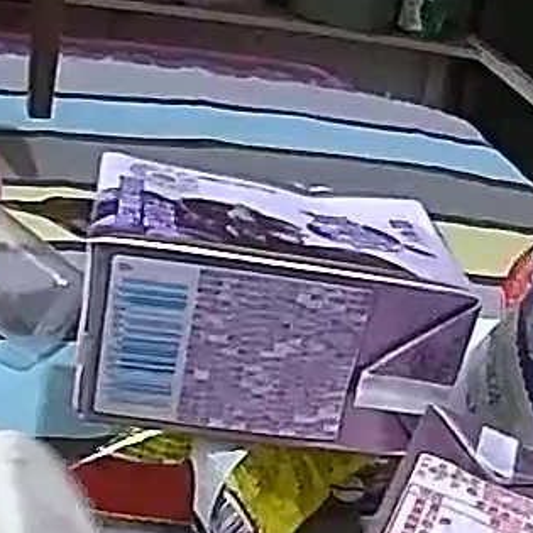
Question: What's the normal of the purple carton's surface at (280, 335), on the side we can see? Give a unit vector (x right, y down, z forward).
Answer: [0.13, 0.36, -0.93]

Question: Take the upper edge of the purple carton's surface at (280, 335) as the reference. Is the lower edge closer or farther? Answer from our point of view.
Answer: Farther.

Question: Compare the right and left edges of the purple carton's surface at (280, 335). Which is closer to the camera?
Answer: Left.

